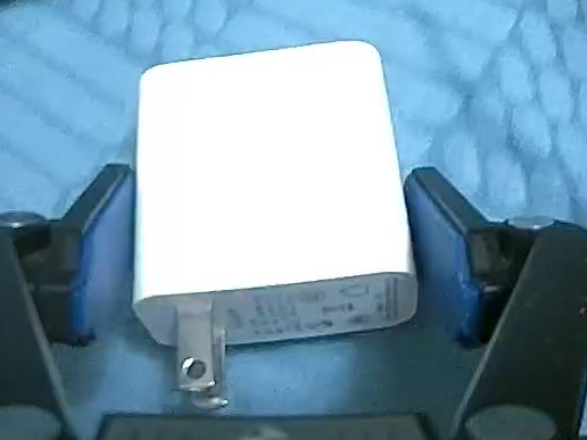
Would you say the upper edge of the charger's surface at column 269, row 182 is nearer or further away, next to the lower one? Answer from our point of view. Further away.
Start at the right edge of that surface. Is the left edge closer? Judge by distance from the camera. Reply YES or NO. NO
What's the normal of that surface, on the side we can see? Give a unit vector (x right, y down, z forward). x=-0.11, y=-0.40, z=-0.91
